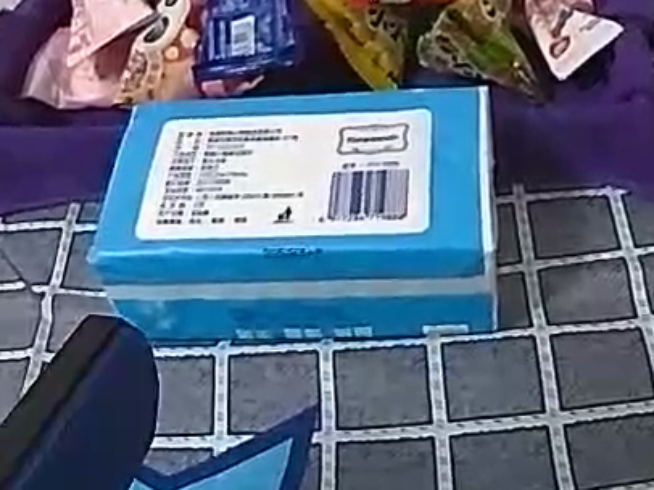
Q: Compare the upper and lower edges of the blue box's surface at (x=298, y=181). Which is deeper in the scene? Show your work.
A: Normal (right, down, forward): [-0.17, -0.60, -0.78]
Result: Upper.
